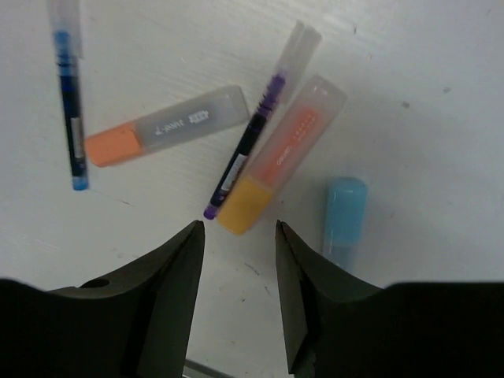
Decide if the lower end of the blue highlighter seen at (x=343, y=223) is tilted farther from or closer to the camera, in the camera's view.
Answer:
Farther.
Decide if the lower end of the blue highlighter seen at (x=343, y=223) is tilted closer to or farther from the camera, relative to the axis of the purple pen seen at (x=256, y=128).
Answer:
Farther.
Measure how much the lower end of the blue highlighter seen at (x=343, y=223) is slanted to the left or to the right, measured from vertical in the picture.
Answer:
Left by 9 degrees.
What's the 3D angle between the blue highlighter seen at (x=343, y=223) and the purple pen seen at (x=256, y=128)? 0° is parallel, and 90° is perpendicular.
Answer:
28 degrees.
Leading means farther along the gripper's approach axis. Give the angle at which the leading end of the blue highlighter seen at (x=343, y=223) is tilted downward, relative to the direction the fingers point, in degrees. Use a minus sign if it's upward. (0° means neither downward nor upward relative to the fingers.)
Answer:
-66
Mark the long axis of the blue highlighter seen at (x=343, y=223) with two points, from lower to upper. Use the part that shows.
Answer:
(x=335, y=268) and (x=350, y=177)
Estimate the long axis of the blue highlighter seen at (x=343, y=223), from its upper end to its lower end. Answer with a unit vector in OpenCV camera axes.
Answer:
x=-0.01, y=0.90, z=0.43
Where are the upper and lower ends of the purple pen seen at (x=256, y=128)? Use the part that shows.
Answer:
(x=312, y=28) and (x=207, y=218)
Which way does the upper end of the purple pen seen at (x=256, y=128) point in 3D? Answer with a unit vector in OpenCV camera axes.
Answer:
x=0.47, y=-0.79, z=-0.39
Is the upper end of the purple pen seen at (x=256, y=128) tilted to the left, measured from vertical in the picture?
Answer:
No.
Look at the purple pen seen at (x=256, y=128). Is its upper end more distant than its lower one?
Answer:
No.
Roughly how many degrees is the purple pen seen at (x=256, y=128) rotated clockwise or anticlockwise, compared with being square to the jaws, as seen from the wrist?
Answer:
Clockwise by 30 degrees.
